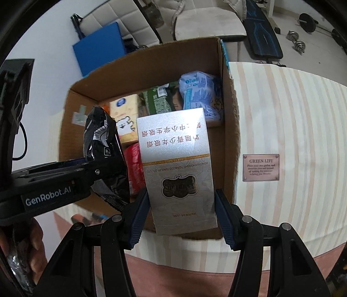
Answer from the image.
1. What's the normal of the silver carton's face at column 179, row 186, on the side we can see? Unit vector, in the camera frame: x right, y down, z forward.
(-0.07, 0.00, -1.00)
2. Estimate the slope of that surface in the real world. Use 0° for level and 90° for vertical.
15 deg.
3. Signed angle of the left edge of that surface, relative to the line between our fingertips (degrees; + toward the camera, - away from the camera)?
-1
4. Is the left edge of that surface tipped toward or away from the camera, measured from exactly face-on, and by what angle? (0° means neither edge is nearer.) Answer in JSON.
{"direction": "away", "degrees": 2}
